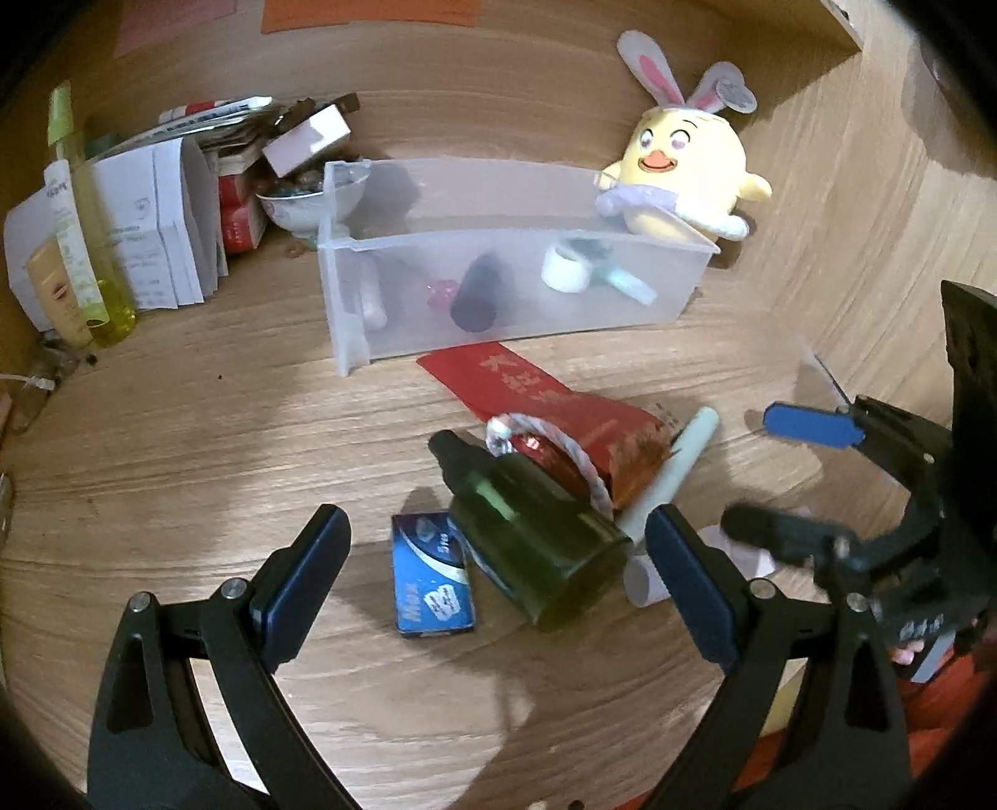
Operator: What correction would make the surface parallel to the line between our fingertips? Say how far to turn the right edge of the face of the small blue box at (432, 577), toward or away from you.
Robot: Turn it toward me by 7°.
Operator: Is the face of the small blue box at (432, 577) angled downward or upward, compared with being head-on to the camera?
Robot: Up.
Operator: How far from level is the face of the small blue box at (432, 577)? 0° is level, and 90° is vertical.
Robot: 1°.
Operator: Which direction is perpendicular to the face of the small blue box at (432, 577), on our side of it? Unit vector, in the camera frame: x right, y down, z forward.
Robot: (0.14, -0.67, -0.73)
